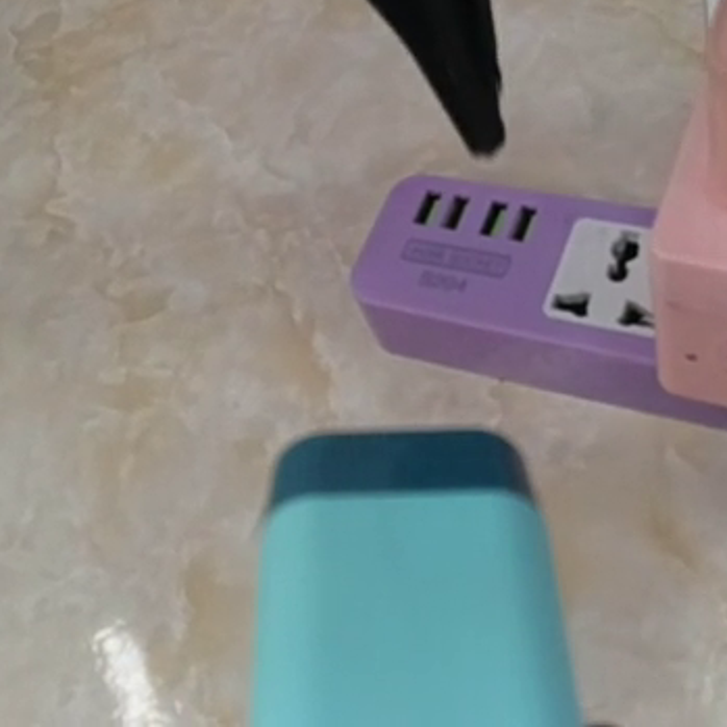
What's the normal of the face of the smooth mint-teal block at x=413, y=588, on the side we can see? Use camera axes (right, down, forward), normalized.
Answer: [0.05, -0.74, -0.68]
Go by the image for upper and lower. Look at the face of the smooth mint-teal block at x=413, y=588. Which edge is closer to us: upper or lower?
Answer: The lower edge
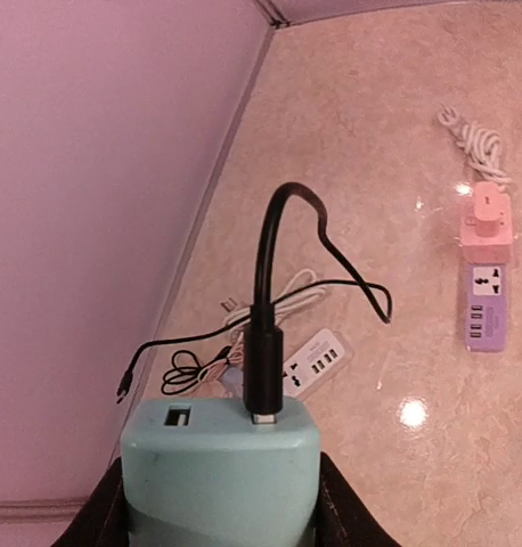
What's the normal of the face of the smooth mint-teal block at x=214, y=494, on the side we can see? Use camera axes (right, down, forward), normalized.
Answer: [0.10, -0.12, -0.99]
